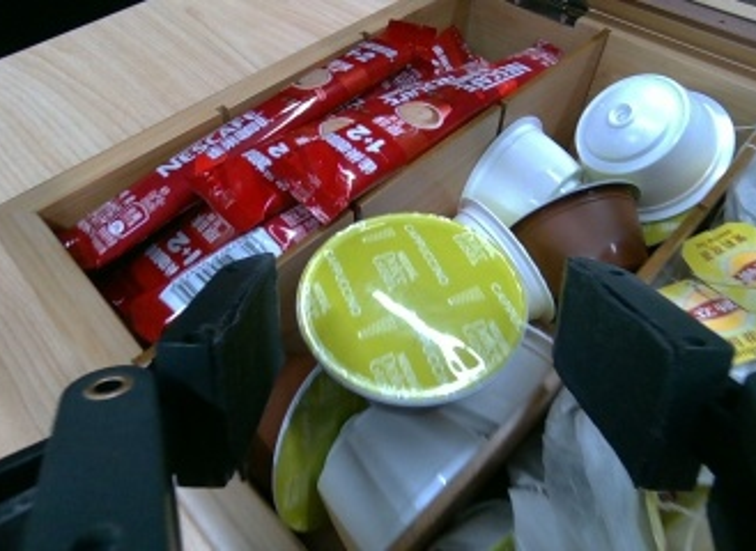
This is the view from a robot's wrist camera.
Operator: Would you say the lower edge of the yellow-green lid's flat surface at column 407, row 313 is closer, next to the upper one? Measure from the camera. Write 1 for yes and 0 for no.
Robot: 1
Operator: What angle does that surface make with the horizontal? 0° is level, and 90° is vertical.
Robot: 2 degrees
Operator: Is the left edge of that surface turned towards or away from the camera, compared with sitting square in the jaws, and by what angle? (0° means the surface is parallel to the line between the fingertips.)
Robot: Away by 1 degree
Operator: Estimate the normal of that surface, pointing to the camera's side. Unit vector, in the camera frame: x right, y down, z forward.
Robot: x=-0.02, y=-0.56, z=-0.83
